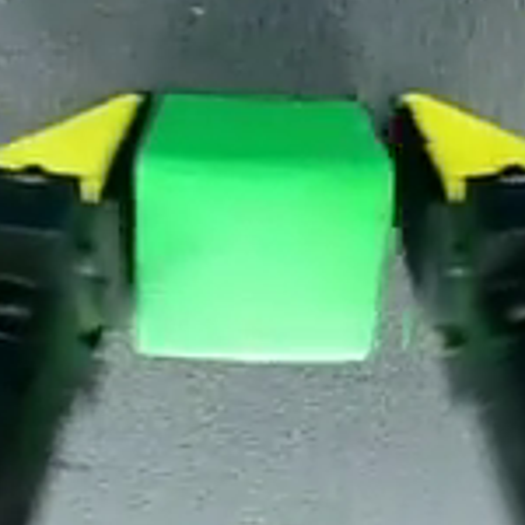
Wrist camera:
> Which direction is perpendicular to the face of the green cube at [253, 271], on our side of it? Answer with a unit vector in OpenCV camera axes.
(0.01, 0.51, -0.86)
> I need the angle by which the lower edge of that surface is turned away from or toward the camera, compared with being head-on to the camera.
Away by 31 degrees
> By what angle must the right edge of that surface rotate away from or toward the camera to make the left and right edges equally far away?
0 degrees
